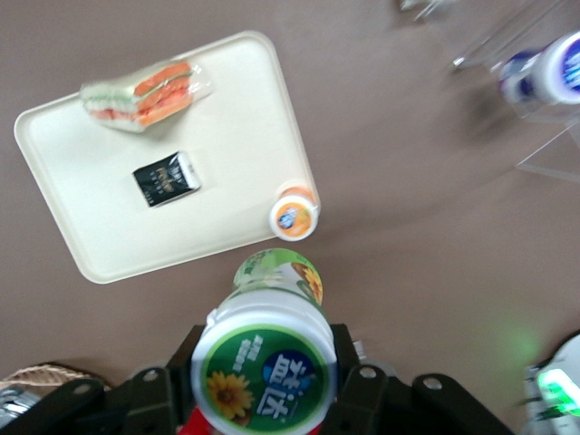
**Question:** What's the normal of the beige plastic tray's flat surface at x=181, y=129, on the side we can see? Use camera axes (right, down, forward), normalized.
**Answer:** (-0.07, 0.26, -0.96)

